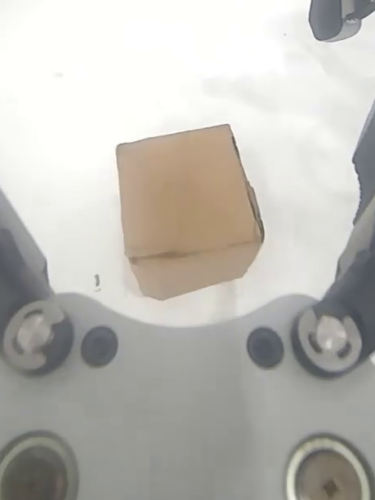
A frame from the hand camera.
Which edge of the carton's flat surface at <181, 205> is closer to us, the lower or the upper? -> Lower
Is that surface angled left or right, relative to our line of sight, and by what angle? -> 1° left
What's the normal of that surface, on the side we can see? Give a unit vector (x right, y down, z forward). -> [0.00, -0.22, -0.98]
